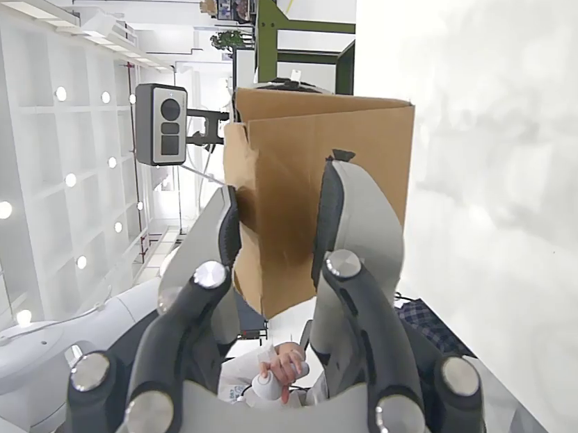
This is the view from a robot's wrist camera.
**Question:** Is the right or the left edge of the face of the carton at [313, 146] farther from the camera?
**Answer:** right

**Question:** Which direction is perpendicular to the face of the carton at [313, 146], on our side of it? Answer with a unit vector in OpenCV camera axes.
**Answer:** [0.55, 0.19, -0.82]

